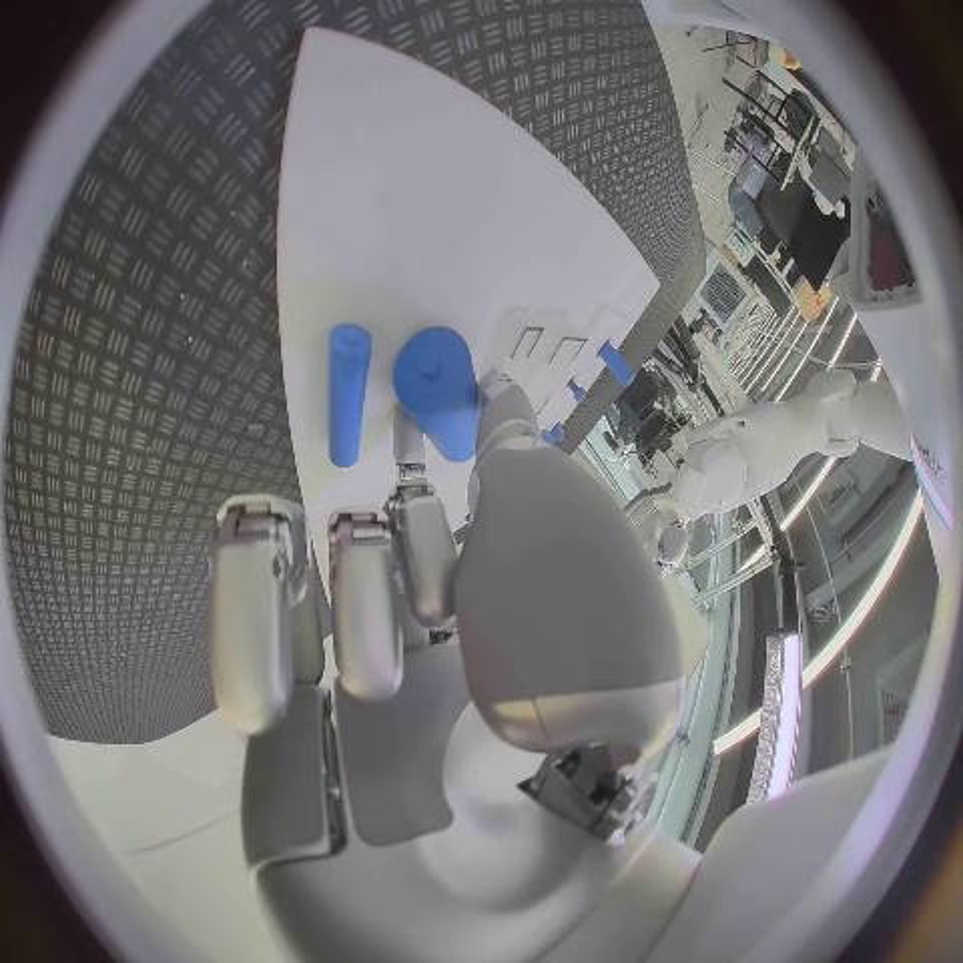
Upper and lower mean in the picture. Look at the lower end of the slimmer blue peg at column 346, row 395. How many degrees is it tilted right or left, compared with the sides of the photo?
3° left
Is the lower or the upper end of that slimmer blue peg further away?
Lower
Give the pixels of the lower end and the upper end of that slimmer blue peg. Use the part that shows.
column 344, row 466 and column 351, row 324
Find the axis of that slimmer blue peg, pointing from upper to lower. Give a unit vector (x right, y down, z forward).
x=-0.38, y=0.62, z=0.69
